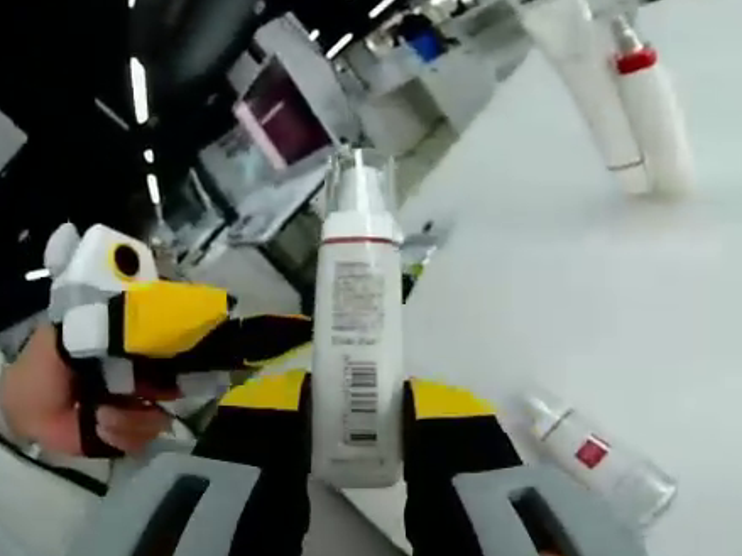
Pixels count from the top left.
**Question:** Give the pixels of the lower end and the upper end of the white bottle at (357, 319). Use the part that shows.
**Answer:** (352, 487) and (361, 149)

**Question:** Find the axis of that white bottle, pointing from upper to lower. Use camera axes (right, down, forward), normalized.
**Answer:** (-0.01, 0.95, -0.31)

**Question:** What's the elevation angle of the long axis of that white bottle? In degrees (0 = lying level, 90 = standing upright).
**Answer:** 30°

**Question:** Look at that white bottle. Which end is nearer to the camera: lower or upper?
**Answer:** lower

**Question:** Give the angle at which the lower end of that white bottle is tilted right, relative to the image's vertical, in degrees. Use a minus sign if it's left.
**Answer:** -2

